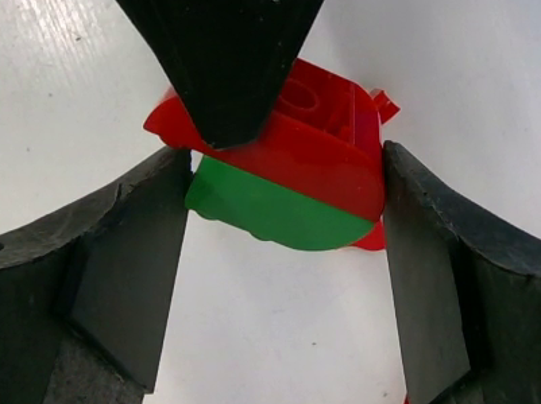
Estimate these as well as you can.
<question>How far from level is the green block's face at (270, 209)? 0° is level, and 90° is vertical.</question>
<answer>32°</answer>
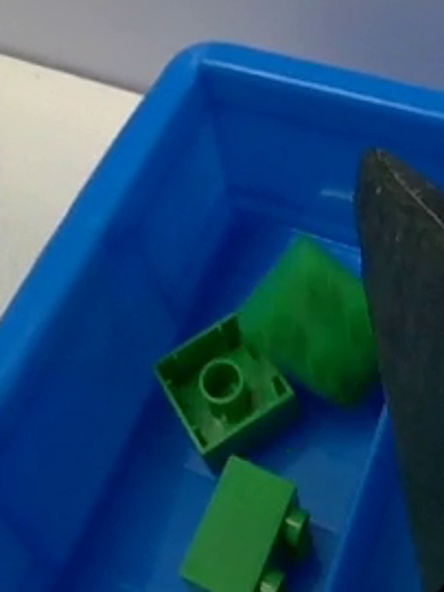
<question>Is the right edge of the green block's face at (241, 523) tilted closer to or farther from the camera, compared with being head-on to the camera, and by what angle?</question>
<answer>8° closer to the camera</answer>
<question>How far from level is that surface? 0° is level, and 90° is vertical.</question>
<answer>2°</answer>
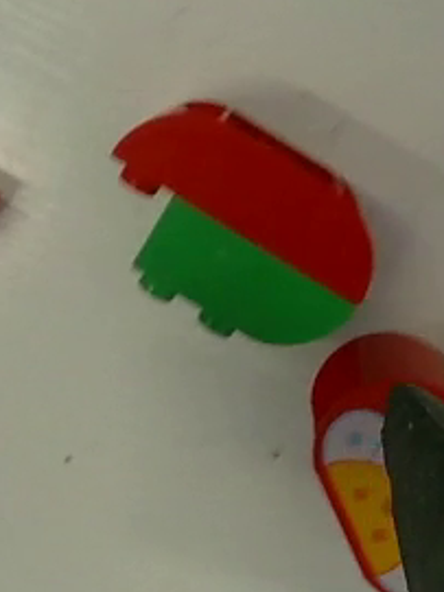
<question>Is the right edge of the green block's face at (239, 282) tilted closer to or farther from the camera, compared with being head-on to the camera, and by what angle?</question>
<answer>5° closer to the camera</answer>
